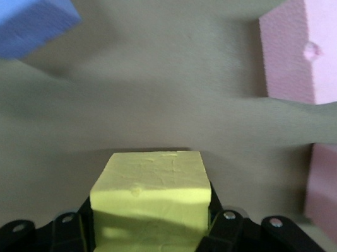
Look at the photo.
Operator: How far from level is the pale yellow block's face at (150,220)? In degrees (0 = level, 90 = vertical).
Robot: 2 degrees.
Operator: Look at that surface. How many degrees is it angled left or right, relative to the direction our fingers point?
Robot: 0 degrees.
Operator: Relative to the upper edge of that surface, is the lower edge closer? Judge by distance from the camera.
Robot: No.
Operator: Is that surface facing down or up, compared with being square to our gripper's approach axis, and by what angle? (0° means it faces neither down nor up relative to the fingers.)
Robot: Down by 1 degree.
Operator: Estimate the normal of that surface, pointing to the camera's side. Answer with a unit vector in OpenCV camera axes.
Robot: [0.01, 0.24, -0.97]
